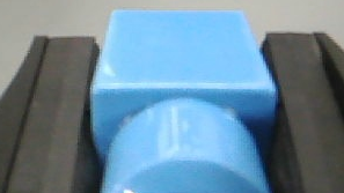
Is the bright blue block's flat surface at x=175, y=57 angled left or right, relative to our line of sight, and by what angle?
8° right
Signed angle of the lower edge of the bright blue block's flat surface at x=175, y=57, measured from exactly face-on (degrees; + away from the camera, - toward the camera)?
-52
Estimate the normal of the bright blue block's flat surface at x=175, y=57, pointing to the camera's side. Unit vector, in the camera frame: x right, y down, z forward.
[0.08, -0.75, -0.66]
